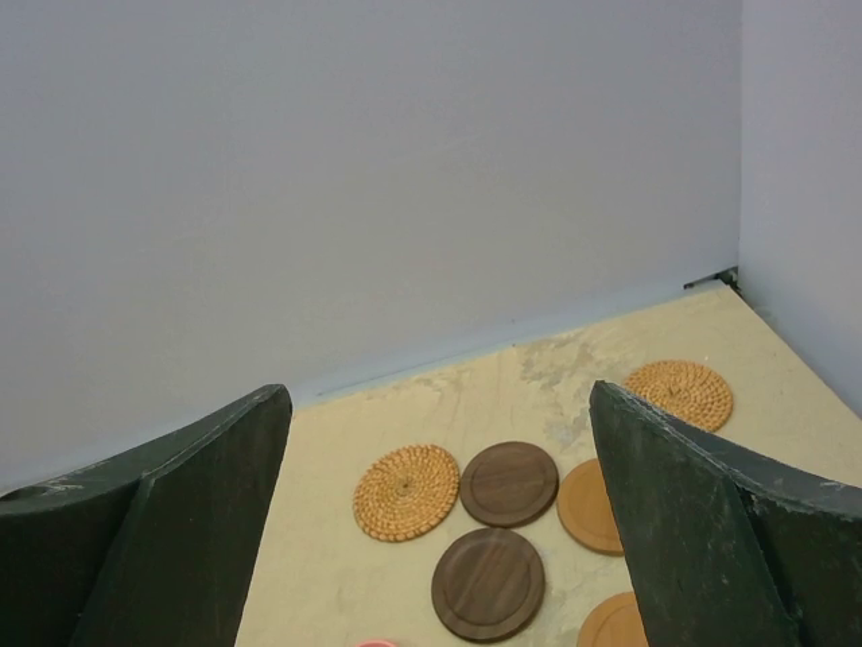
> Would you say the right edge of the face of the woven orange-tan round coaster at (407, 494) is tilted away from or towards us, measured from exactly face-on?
towards
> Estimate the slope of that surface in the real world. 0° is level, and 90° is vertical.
0 deg
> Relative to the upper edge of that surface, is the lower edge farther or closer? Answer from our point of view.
closer
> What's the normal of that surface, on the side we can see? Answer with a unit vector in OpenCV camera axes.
(-0.32, -0.78, -0.54)
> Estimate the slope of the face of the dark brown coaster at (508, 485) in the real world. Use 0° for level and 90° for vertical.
0 deg
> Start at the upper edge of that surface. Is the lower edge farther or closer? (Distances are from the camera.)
closer
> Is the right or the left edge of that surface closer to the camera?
right
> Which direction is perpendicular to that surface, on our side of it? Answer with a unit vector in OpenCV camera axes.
(-0.31, -0.78, -0.54)
